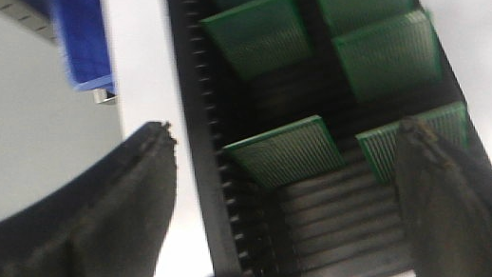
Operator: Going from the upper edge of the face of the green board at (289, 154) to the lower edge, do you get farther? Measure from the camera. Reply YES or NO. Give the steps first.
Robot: Normal (right, down, forward): x=0.16, y=0.85, z=-0.50
Result: YES
